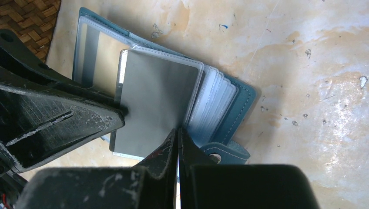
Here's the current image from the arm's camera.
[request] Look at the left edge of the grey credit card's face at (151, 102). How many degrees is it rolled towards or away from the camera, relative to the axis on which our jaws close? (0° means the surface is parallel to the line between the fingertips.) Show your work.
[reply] Normal (right, down, forward): x=-0.06, y=0.35, z=-0.93
Line between the fingertips: x=1.00, y=0.01, z=0.01
Result: Away by 4 degrees
